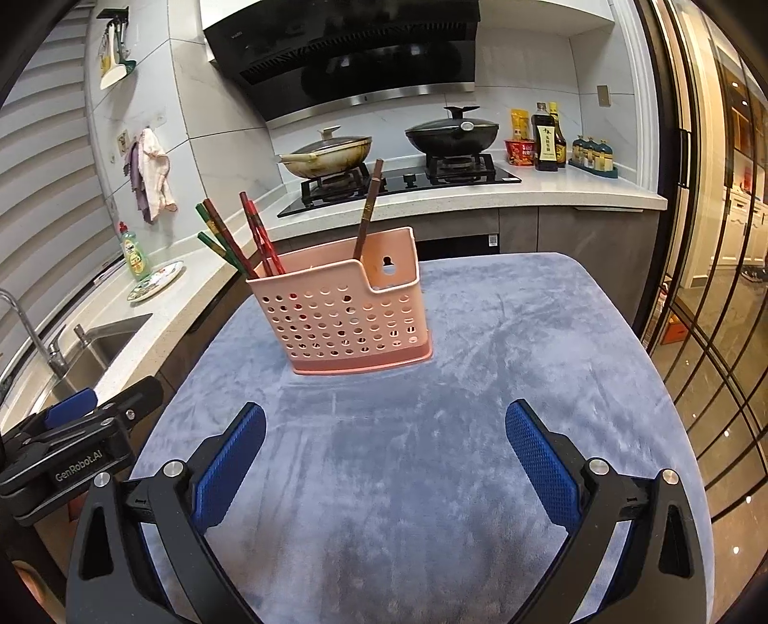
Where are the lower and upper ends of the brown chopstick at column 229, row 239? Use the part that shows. column 255, row 278 and column 204, row 199
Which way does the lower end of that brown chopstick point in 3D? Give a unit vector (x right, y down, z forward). [0.35, 0.72, 0.60]
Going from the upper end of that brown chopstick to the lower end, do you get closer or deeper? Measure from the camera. deeper
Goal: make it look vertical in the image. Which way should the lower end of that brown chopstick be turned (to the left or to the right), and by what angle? turn it left by 33 deg
